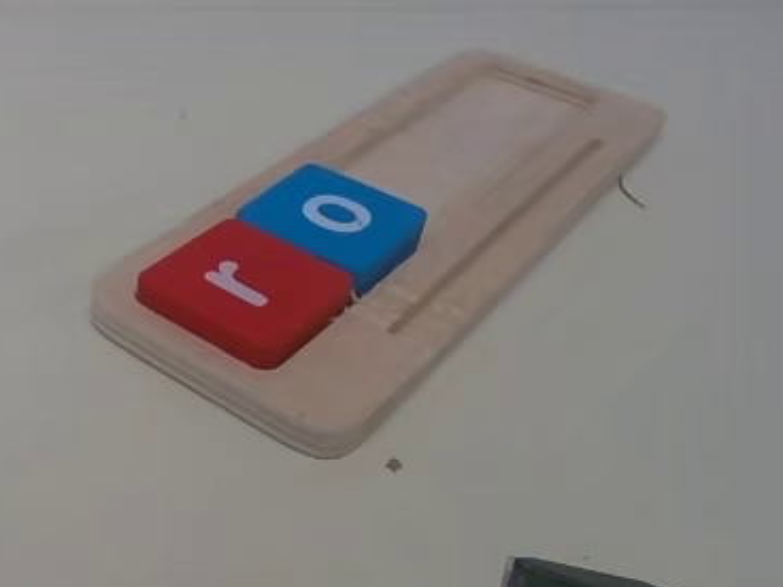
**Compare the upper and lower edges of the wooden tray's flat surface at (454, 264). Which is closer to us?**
lower

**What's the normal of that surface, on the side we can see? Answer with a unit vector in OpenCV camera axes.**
(0.20, -0.83, -0.52)

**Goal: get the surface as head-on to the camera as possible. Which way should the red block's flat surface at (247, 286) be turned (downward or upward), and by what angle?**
turn it down by 54°

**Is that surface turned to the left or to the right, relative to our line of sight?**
right

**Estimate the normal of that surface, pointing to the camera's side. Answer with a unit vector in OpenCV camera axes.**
(0.23, -0.80, -0.56)

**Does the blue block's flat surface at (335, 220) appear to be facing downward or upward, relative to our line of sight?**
up

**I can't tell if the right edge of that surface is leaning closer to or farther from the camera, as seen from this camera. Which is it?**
farther

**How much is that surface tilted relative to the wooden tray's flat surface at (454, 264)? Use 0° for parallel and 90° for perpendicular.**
3°

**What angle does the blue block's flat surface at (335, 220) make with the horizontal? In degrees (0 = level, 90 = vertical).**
2°

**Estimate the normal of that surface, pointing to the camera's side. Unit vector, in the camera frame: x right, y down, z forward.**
(0.24, -0.81, -0.54)

